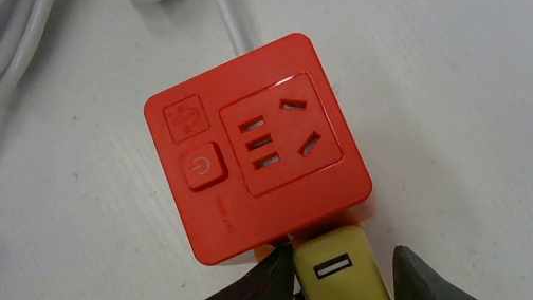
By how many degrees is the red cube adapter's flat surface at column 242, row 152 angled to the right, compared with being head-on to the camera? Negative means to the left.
-19

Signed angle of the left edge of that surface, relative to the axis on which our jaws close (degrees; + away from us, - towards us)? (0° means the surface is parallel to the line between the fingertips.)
5

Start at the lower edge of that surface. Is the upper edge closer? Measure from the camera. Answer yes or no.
no

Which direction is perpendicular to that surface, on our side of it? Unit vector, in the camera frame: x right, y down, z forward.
[-0.27, -0.26, -0.93]

